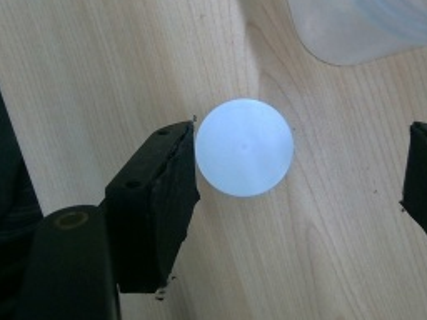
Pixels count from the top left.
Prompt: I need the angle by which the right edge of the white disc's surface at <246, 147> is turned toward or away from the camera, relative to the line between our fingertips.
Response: away from the camera by 5 deg

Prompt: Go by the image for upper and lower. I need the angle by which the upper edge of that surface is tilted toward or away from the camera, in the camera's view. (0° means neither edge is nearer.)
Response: toward the camera by 2 deg

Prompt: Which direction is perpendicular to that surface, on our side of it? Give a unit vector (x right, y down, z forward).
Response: (-0.06, 0.07, -1.00)

